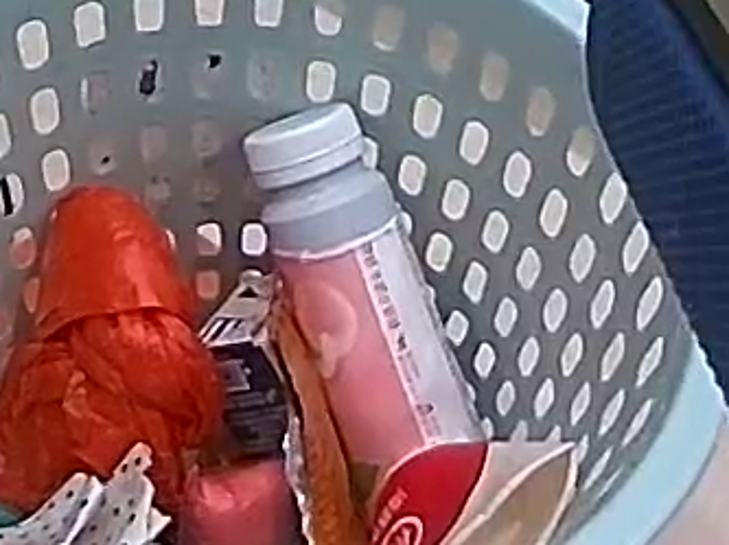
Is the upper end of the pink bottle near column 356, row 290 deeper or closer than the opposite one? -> Closer.
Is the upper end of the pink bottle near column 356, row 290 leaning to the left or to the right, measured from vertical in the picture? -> Left.
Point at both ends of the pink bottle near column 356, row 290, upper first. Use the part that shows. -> column 292, row 117 and column 420, row 461
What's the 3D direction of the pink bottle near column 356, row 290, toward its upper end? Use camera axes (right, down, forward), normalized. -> x=-0.34, y=-0.93, z=-0.14
